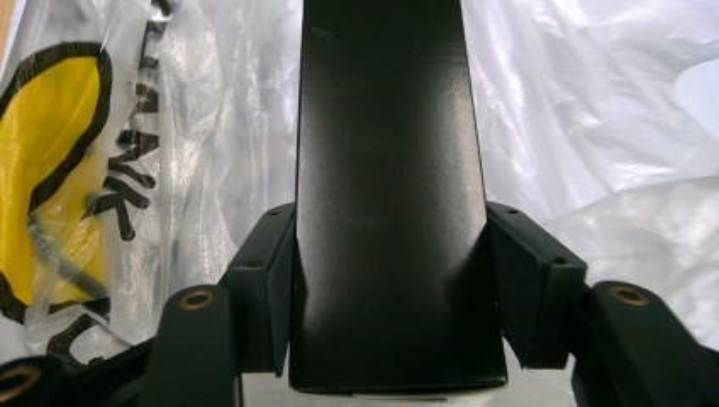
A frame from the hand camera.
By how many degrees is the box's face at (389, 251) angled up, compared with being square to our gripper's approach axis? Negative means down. 38
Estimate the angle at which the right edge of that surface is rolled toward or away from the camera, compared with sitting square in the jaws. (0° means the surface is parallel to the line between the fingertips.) 0°
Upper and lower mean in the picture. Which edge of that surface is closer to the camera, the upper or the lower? Lower
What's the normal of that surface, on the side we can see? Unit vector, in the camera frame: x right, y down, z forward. (0.01, -0.34, -0.94)
